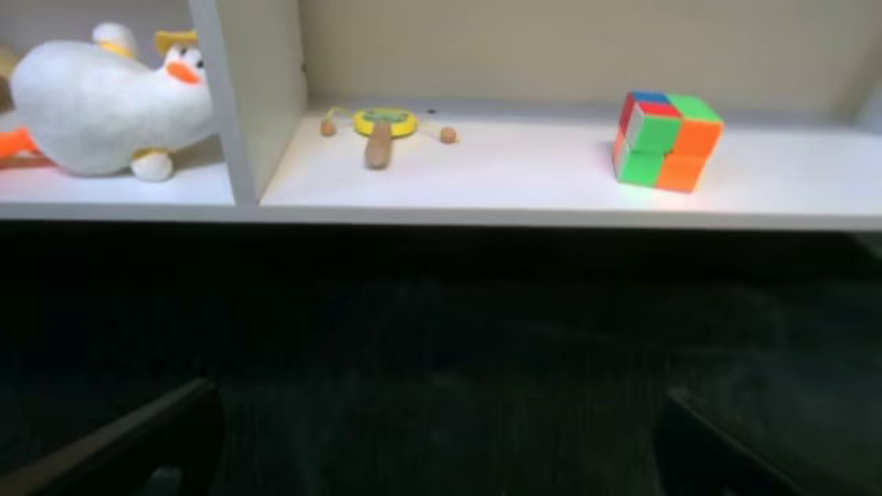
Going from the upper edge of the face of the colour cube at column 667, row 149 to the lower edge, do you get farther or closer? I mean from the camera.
Farther
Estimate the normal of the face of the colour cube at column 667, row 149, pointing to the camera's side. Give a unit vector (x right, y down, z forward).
x=-0.17, y=0.60, z=-0.78
